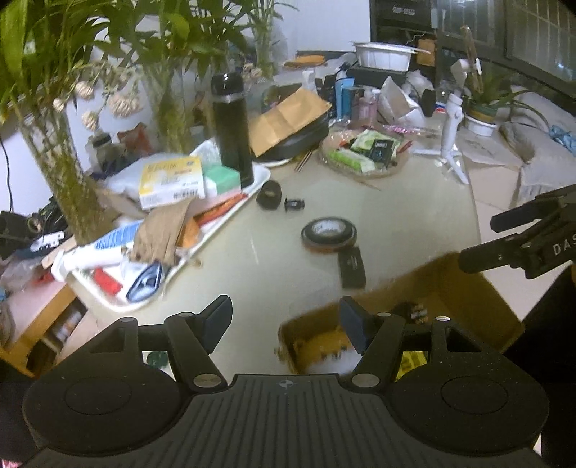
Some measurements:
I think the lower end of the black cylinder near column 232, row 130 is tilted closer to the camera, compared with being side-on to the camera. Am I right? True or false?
False
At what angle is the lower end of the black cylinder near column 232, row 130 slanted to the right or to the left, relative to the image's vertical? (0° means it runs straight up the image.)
To the right by 11°
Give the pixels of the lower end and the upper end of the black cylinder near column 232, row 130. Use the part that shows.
column 244, row 187 and column 221, row 73
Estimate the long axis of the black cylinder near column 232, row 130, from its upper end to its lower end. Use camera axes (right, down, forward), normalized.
x=0.10, y=0.76, z=0.65
